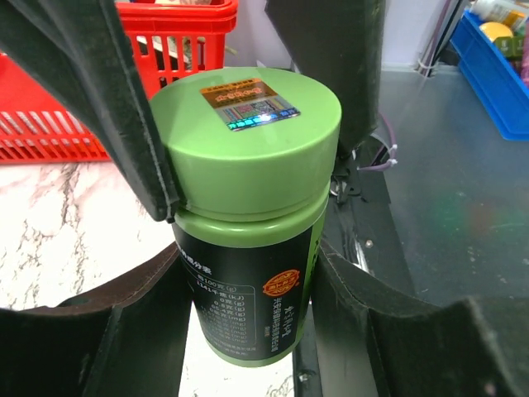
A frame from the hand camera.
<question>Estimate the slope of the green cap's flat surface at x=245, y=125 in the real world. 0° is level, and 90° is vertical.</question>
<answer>10°</answer>
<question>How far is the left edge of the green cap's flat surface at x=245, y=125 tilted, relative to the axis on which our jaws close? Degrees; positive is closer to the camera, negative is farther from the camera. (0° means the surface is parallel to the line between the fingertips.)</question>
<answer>0</answer>
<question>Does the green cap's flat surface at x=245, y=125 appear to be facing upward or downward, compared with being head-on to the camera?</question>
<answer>Up</answer>
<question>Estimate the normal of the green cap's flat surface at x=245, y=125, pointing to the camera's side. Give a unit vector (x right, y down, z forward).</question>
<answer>[-0.01, -0.74, -0.68]</answer>
